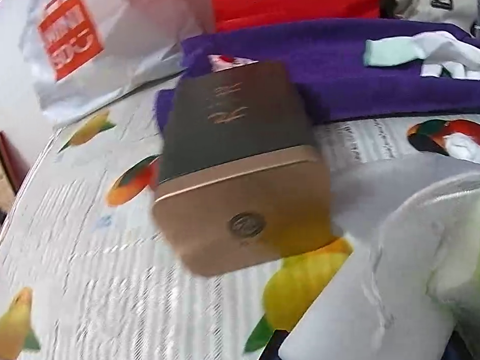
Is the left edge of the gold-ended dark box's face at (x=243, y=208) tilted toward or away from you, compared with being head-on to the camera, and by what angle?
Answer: toward me by 8 degrees
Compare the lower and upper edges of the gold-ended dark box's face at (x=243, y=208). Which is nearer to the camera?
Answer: the upper edge
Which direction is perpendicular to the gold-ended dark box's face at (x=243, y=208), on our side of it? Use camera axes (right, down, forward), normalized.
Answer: [0.08, 0.61, -0.79]
